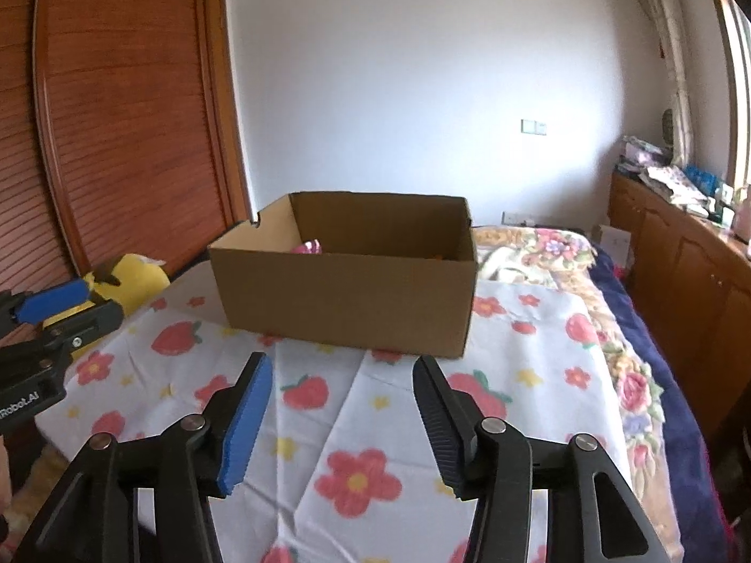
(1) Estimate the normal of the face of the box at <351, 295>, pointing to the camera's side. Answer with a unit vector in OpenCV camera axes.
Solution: (-0.19, 0.52, -0.83)
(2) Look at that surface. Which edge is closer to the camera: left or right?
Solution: Right
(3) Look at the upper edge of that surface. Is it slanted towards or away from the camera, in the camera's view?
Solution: Towards
